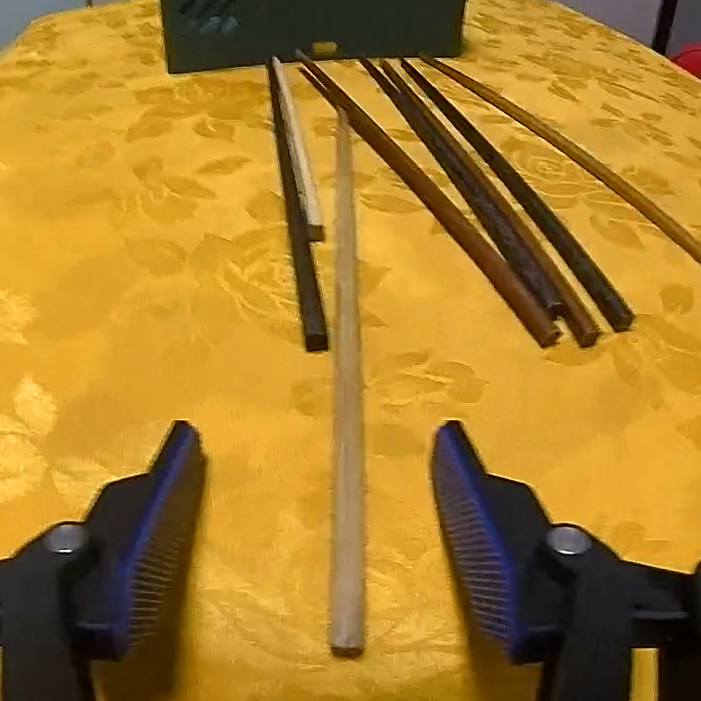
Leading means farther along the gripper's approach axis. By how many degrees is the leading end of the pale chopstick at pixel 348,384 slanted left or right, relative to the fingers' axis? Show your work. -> Ends: upper 343,109; lower 346,656
Axis, lower to upper (right, down, forward): (-0.01, -0.74, 0.67)
Fingers: (-0.08, -0.35, 0.93)
Result: Right by 3 deg.
